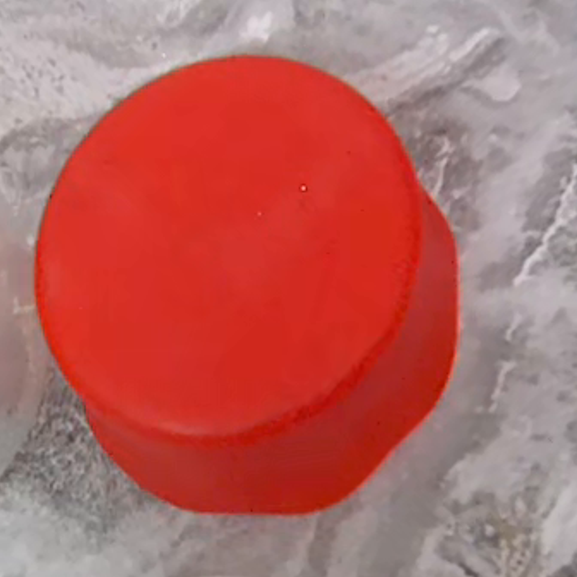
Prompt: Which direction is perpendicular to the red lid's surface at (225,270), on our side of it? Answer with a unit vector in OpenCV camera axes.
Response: [-0.17, -0.40, -0.90]

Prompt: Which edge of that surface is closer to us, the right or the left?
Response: The right edge.

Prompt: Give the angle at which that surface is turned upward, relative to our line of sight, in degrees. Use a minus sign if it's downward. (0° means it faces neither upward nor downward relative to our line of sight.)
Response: 25

